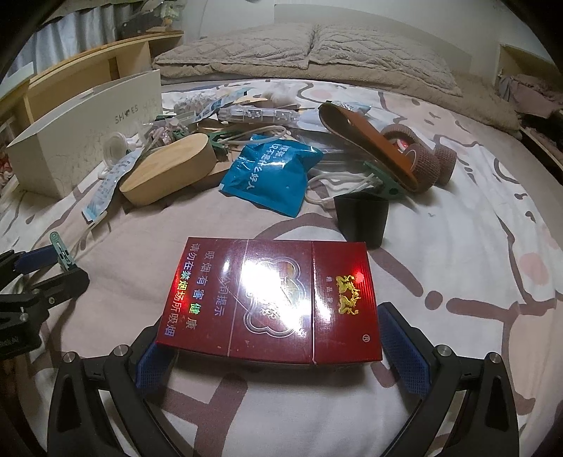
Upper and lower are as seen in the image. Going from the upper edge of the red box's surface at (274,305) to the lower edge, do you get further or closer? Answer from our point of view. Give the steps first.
Normal (right, down, forward): [-0.03, -0.64, -0.77]
Result: Closer.
